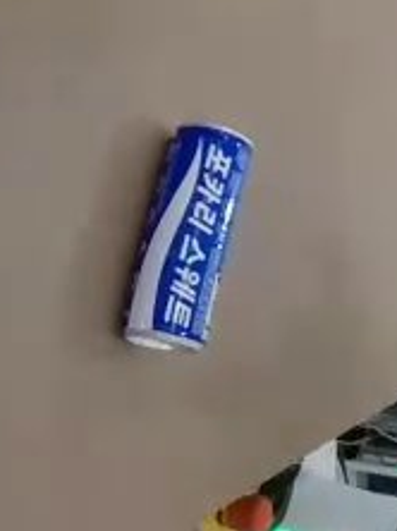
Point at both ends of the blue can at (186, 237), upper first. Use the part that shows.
(217, 126) and (158, 349)
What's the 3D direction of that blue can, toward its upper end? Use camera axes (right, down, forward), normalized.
x=0.23, y=-0.95, z=0.20
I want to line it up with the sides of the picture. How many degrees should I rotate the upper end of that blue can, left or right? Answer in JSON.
{"turn": "left", "degrees": 15}
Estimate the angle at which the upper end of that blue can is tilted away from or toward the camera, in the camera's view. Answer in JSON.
{"direction": "away", "degrees": 13}
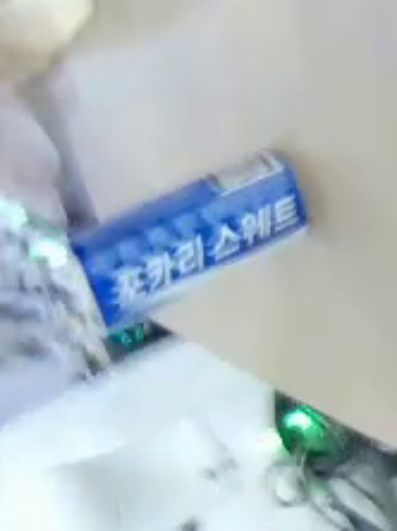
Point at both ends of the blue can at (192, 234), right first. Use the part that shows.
(297, 180) and (89, 290)
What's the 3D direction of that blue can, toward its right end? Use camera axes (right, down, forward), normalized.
x=0.85, y=-0.44, z=0.30
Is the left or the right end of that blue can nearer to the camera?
Left.
